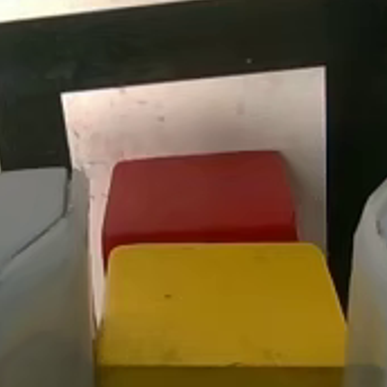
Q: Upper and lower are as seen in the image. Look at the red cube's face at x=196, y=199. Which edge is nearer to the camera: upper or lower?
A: Lower.
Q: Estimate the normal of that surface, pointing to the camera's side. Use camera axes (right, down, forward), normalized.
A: [-0.06, -0.91, -0.42]
